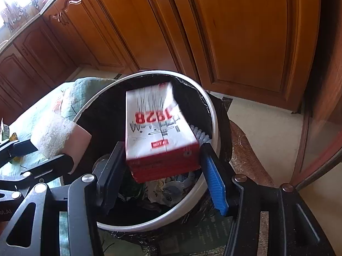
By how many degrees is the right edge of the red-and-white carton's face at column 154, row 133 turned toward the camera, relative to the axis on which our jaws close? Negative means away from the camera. 10
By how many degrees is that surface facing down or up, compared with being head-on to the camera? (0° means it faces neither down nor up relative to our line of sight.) 39 degrees up
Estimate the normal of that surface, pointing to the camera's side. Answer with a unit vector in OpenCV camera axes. x=-0.14, y=-0.64, z=-0.76
